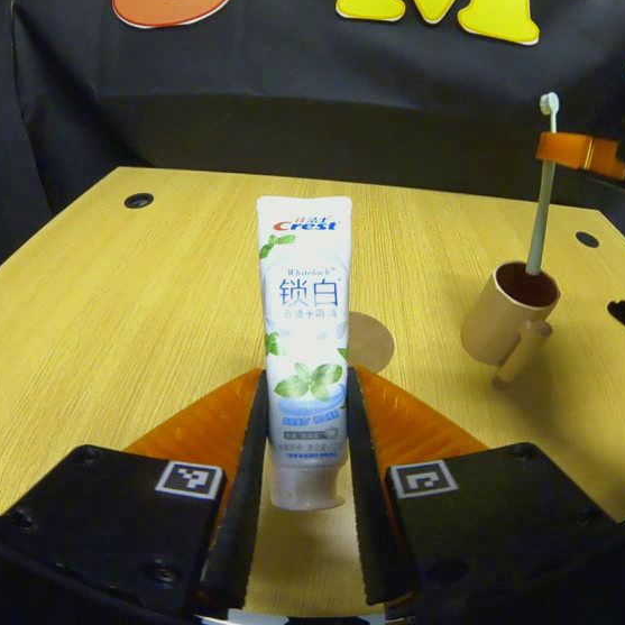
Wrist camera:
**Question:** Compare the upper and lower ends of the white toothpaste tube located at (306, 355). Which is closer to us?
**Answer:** the upper end

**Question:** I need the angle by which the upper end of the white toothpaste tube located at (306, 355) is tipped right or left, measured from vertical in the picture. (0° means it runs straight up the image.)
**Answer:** 0 degrees

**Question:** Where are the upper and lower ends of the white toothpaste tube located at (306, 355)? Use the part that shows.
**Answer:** (306, 195) and (308, 511)

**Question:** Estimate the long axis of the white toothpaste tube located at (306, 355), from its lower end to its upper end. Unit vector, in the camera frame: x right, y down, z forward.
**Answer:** [0.00, -1.00, -0.07]

